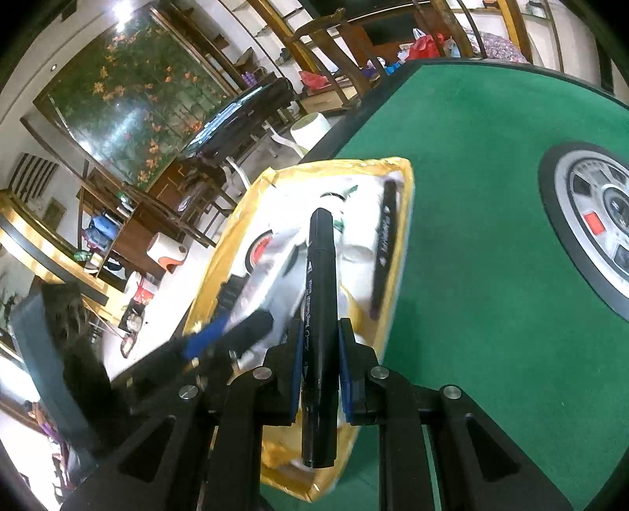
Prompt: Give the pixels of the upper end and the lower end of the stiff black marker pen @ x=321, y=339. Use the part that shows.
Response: x=322, y=208 and x=319, y=469

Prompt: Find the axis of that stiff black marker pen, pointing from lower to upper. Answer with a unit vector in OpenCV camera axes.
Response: (0.02, -0.76, 0.65)

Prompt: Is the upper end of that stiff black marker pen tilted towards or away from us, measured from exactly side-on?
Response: away from us

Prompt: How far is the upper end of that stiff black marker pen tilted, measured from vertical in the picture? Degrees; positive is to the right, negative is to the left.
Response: 1

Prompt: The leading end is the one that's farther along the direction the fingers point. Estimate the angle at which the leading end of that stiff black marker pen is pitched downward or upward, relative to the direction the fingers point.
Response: 37° upward

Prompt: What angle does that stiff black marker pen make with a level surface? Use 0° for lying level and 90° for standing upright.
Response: 4°

